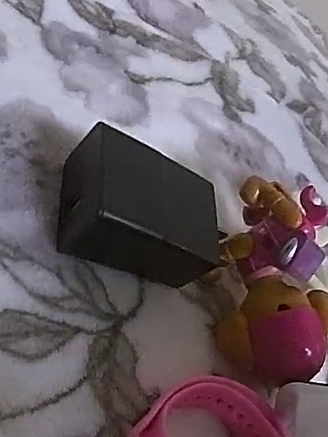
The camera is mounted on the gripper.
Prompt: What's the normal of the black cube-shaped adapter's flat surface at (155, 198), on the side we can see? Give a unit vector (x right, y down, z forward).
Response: x=0.64, y=-0.41, z=-0.65

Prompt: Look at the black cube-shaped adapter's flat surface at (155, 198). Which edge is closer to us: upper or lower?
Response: Lower

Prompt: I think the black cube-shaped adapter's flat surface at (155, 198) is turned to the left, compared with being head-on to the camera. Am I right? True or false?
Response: False

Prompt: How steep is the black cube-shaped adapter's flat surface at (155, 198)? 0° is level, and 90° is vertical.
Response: 6°

